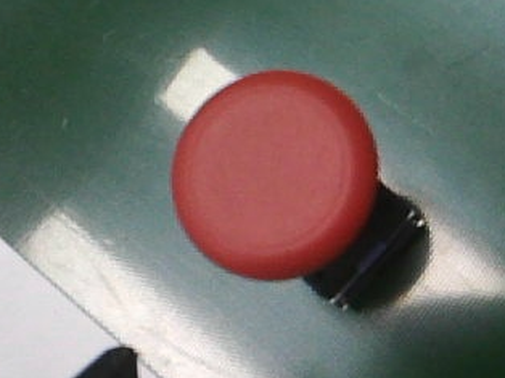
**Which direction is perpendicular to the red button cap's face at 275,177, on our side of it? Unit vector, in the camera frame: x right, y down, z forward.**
(-0.27, -0.15, -0.95)

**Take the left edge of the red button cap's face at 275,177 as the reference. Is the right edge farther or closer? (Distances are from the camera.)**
Closer

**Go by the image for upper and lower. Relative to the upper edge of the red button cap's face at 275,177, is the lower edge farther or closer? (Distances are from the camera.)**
Closer

